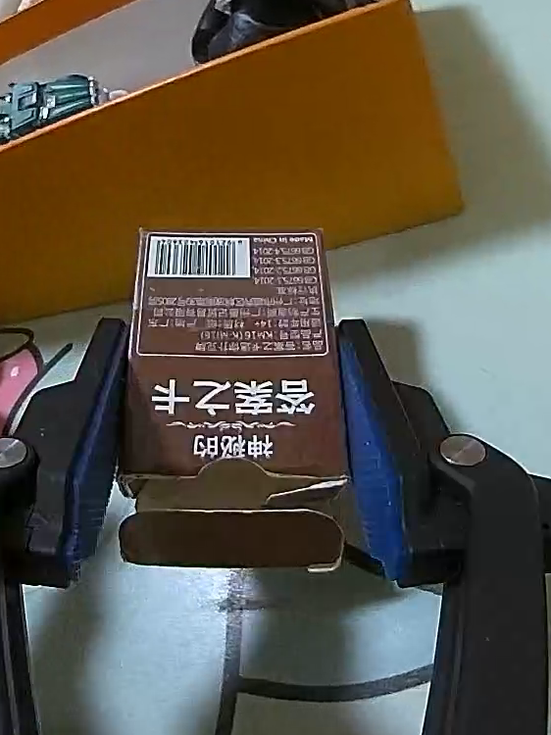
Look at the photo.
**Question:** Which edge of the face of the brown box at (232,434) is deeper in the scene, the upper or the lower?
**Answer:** the upper edge

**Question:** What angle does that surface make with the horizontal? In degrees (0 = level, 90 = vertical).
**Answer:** 29°

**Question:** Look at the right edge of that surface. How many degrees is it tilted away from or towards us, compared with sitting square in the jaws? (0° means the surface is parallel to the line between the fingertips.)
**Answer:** 2° towards us

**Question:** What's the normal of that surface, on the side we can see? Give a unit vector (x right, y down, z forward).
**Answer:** x=0.05, y=-0.28, z=-0.96

